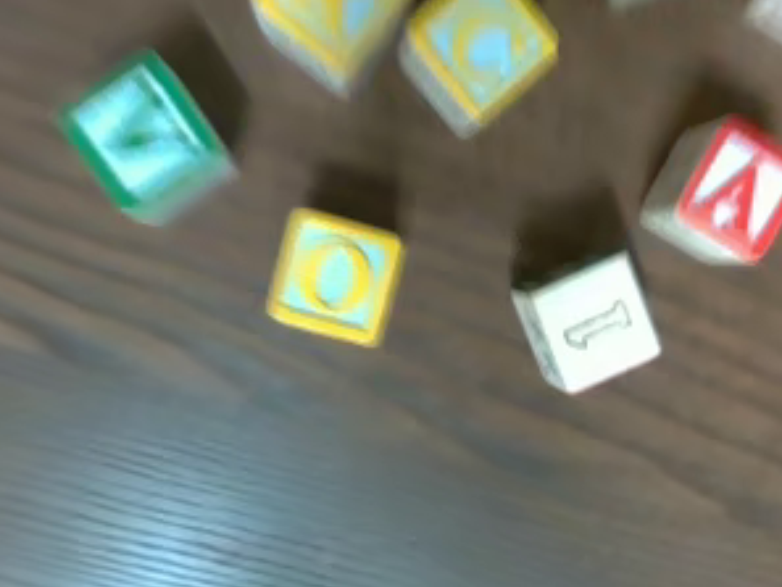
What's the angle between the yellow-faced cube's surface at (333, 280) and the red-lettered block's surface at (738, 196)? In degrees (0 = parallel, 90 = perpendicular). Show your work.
Normal (right, down, forward): x=0.05, y=0.06, z=-1.00
Other normal: x=0.06, y=0.05, z=-1.00
Result: 1 degree.

